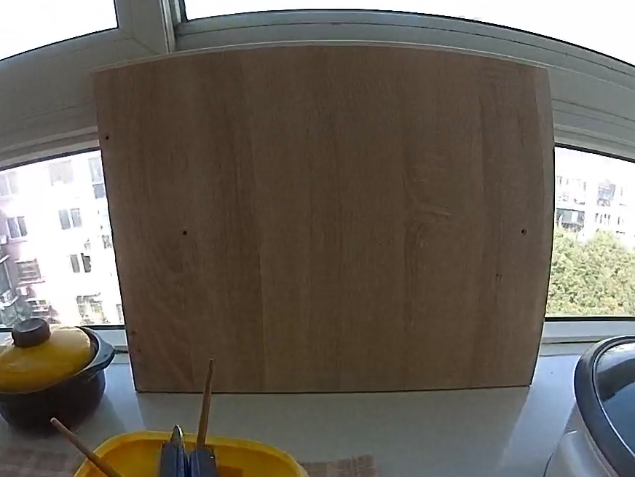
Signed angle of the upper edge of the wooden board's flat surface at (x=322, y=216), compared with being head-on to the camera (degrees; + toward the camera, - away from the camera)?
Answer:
7
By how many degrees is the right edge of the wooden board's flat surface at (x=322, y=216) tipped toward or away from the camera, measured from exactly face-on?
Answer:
5 degrees away
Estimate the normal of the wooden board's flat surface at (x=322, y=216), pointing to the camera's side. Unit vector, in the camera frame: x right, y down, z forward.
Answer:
[0.08, 0.17, -0.98]
